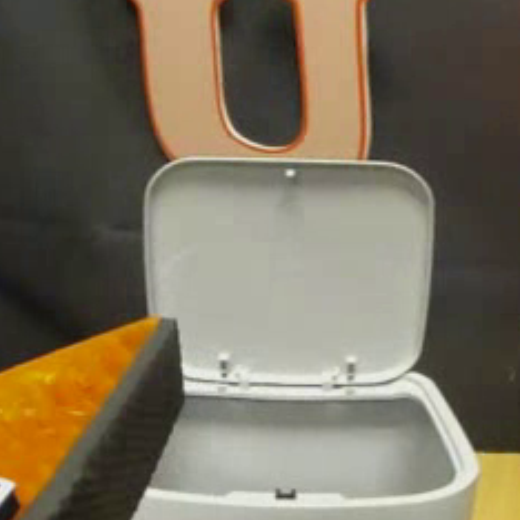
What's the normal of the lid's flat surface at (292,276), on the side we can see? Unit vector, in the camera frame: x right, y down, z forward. x=-0.03, y=0.41, z=-0.91
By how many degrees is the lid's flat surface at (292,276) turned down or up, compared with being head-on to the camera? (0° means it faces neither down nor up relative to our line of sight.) 26° down.
